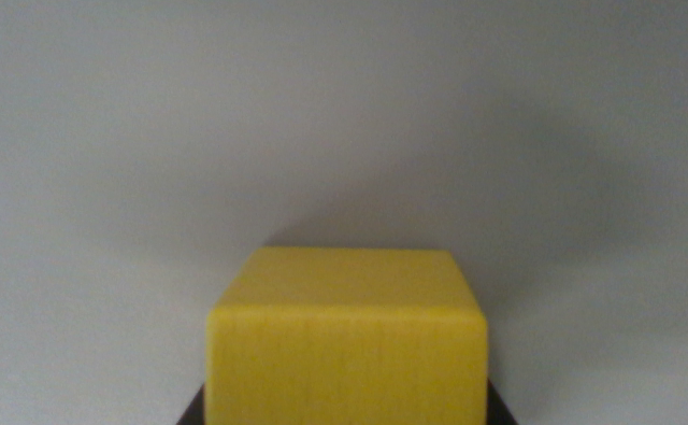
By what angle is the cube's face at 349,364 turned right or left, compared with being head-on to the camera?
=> left by 1°
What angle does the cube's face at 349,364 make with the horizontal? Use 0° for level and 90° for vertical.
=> 9°
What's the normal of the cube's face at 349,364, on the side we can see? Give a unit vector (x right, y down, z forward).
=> x=-0.03, y=0.03, z=-1.00
